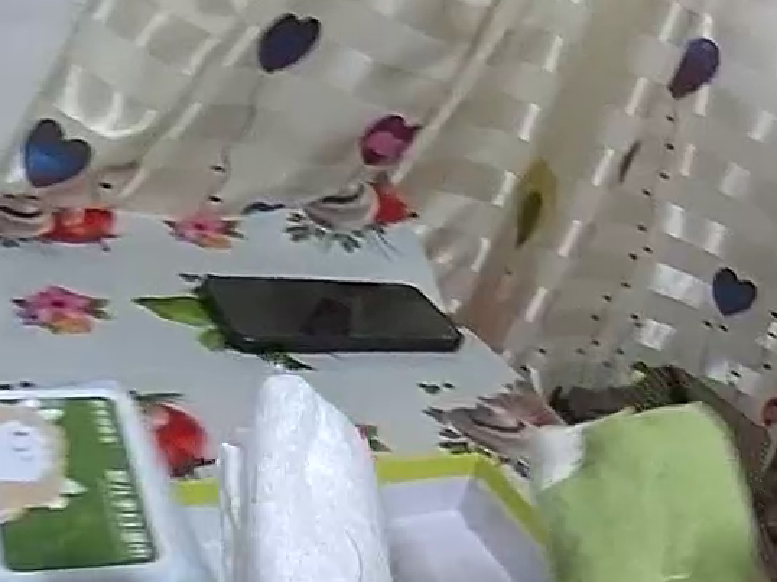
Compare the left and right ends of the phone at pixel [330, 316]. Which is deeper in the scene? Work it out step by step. Ends: right [462, 325]; left [198, 310]
Axis, left to right (right, down, forward): (0.87, 0.07, 0.48)
Result: right
